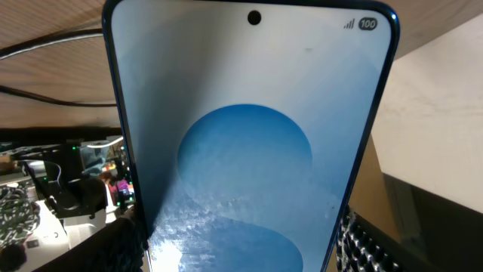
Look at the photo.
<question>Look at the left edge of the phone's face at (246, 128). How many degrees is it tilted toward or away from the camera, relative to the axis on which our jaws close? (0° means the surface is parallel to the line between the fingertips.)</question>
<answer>0 degrees</answer>
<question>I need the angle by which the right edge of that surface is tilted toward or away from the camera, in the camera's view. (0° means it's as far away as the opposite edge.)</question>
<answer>1 degree away from the camera</answer>
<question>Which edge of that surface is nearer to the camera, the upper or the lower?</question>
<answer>the upper edge</answer>
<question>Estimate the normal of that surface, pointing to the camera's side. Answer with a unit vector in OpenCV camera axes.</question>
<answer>(0.00, 0.42, -0.91)</answer>
